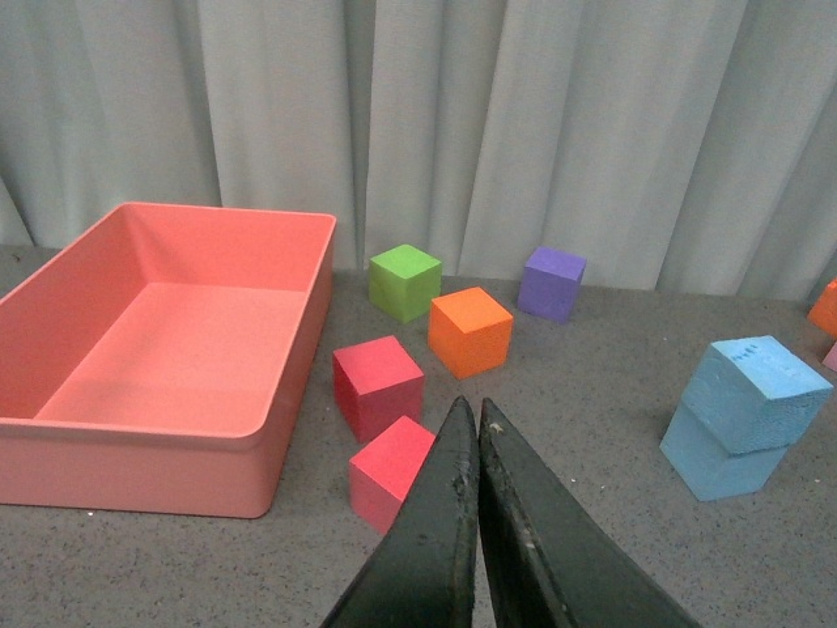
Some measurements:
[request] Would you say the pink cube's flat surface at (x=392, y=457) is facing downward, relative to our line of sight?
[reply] No
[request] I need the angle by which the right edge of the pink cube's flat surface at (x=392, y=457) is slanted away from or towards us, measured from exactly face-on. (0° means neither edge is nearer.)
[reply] 3° away
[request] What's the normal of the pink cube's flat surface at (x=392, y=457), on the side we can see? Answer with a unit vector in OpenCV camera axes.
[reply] [0.07, -0.82, -0.57]
